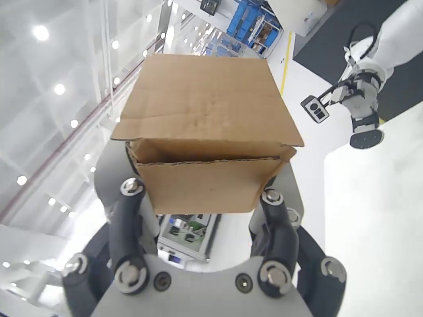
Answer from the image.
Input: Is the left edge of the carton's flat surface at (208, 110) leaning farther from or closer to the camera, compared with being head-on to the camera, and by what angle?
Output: Closer by 5 degrees
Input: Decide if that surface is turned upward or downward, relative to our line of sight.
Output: Up
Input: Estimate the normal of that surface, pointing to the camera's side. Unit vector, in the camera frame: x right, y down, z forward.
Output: (0.07, -0.58, -0.81)
